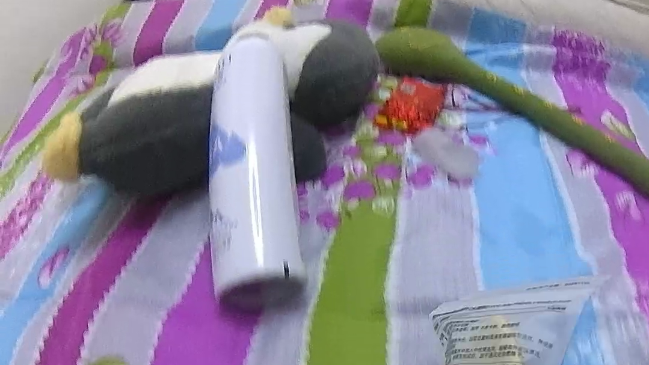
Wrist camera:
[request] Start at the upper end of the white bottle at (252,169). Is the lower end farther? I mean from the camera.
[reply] no
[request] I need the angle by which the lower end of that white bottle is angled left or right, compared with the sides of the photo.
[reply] right by 2 deg
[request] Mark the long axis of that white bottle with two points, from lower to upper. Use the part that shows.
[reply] (264,307) and (256,32)
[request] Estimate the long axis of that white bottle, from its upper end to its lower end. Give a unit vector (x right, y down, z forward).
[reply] x=0.13, y=0.83, z=-0.54
